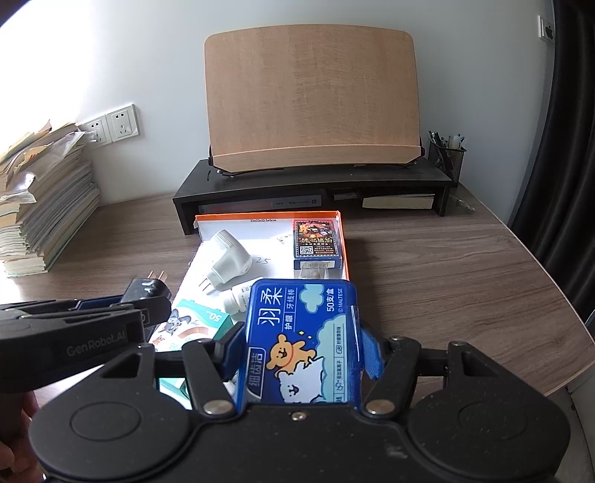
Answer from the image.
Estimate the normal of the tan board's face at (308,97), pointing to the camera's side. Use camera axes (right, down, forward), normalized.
x=0.03, y=0.35, z=-0.94

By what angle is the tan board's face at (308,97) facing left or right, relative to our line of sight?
right by 4°

